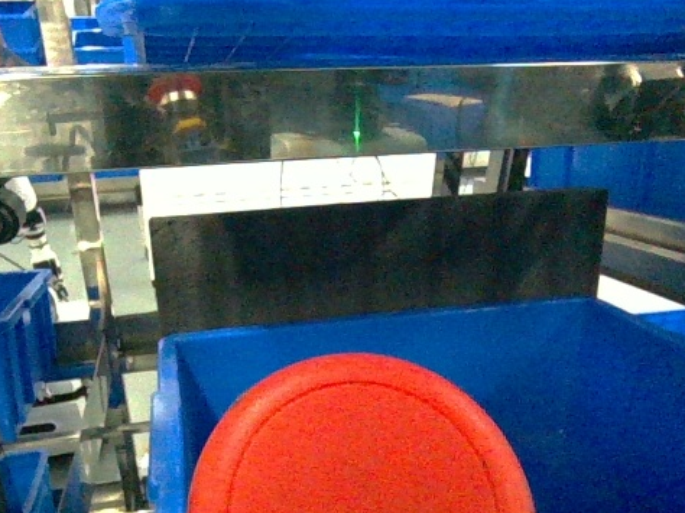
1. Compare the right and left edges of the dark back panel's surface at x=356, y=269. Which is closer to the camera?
The left edge.
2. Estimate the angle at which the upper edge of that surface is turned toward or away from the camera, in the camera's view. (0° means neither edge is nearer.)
Toward the camera by 13°.
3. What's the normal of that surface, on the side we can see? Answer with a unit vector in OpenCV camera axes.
(0.28, 0.19, -0.94)
